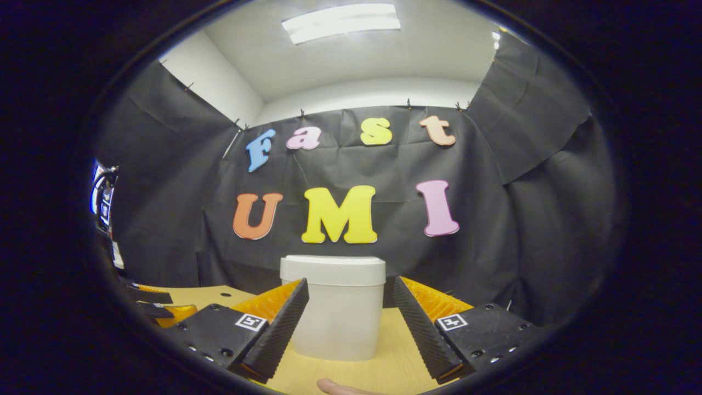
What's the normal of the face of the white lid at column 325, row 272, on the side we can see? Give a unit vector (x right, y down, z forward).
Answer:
x=-0.03, y=-0.33, z=-0.94
